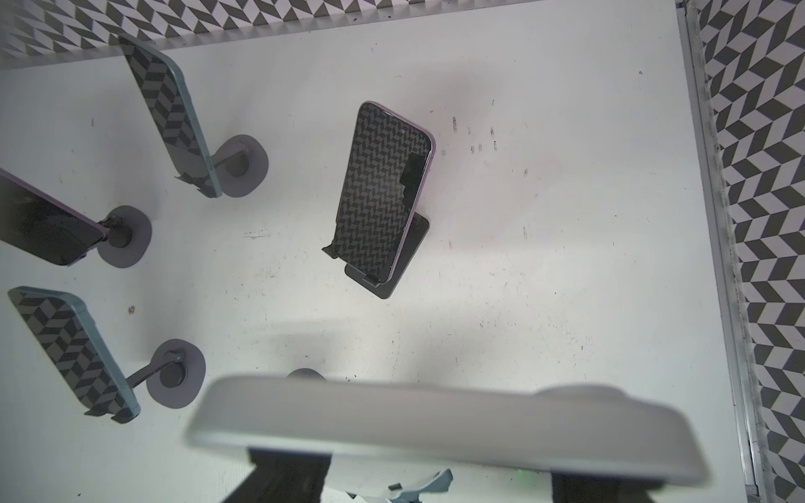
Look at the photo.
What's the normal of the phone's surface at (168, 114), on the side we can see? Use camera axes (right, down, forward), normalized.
[-0.18, 0.62, -0.77]

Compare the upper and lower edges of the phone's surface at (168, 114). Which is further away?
Lower.

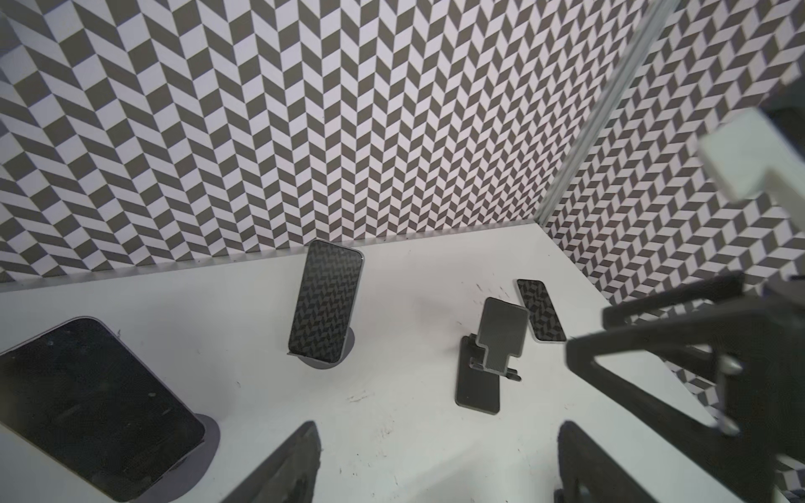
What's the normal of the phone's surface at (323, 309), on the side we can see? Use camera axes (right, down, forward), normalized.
[0.03, 0.07, -1.00]

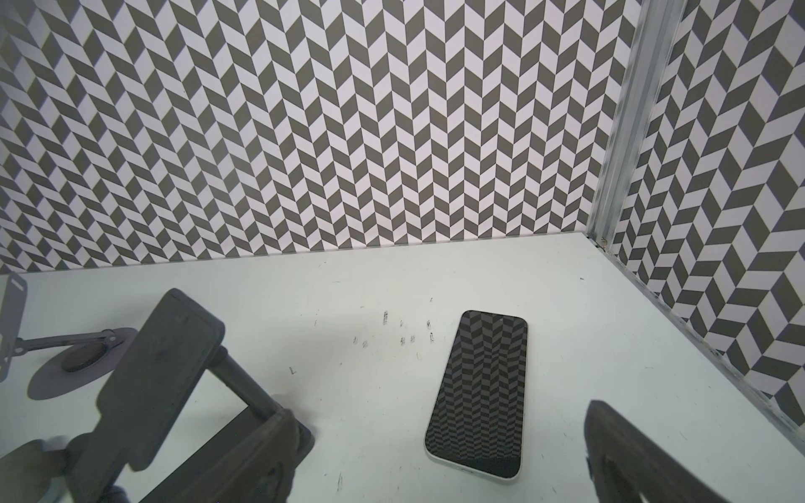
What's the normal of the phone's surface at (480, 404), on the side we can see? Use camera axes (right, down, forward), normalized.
[-0.14, -0.86, -0.49]

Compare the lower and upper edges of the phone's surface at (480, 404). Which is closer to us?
Lower.

